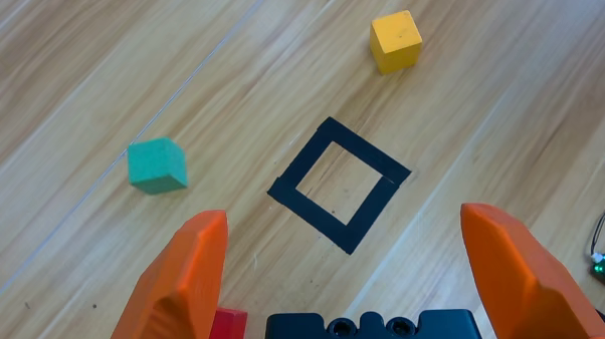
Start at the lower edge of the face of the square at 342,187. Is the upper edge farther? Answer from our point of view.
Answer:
yes
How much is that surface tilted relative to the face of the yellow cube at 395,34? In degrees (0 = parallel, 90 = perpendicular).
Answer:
1 deg
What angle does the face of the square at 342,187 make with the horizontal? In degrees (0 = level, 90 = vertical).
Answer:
0 deg
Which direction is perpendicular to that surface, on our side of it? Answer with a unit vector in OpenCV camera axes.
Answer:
(-0.13, -0.33, -0.94)
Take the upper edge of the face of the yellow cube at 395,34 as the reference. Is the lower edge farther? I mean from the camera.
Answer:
no
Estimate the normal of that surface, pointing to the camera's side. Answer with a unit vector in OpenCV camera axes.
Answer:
(-0.15, -0.32, -0.94)
